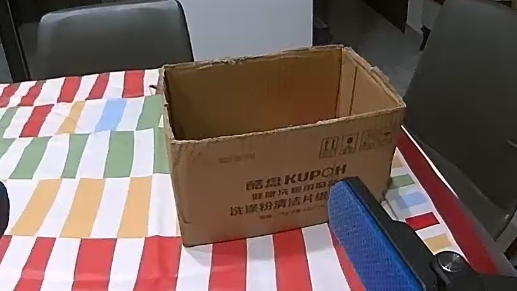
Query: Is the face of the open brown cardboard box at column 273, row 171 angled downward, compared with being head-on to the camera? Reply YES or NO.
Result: YES
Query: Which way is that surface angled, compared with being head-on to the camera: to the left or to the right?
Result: right
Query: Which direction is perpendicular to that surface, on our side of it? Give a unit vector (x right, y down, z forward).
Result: x=0.23, y=0.63, z=-0.74
